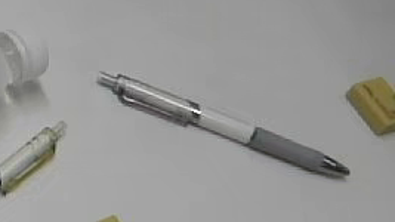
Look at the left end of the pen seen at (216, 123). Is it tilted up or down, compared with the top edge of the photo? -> up
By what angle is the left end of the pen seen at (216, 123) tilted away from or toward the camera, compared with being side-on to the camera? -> 5 deg toward
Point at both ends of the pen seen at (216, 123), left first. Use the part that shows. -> (98, 77) and (349, 174)
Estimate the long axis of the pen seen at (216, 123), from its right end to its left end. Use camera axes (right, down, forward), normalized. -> [-0.92, -0.39, -0.06]
